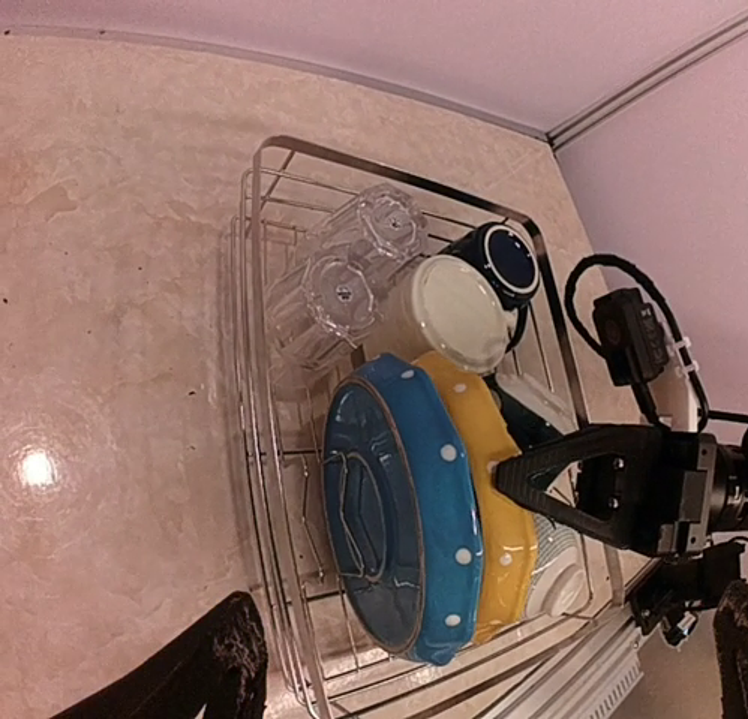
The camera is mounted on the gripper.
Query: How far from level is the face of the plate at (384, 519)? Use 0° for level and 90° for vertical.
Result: 77°.
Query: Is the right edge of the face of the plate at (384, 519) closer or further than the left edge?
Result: Closer.
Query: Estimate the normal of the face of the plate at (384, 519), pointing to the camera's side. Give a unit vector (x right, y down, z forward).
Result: (-0.93, 0.01, -0.36)
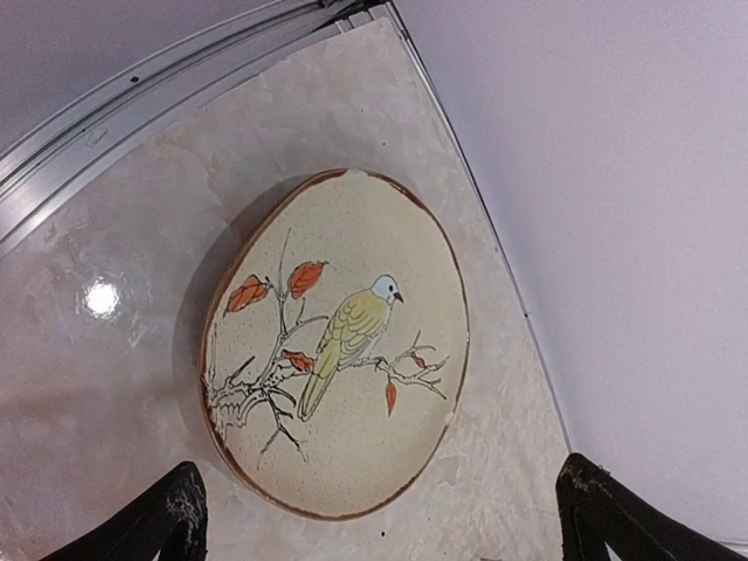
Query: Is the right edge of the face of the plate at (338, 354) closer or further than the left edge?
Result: Further.
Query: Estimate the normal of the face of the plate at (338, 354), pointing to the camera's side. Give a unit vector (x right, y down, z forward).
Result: (0.71, -0.02, -0.70)
